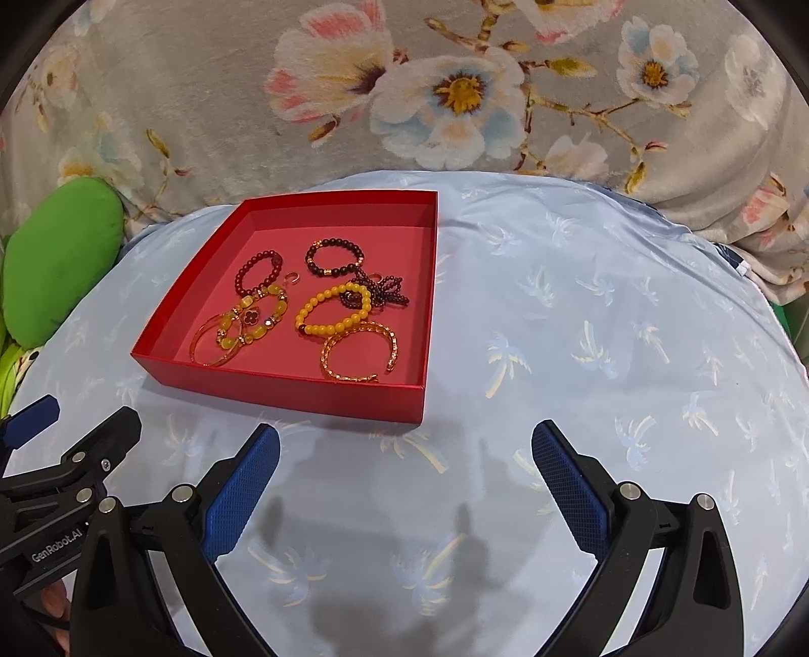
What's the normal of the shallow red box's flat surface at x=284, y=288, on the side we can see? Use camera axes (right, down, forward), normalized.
x=-0.02, y=-0.64, z=-0.77

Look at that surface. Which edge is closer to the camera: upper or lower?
Lower

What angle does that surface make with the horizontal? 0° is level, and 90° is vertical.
1°

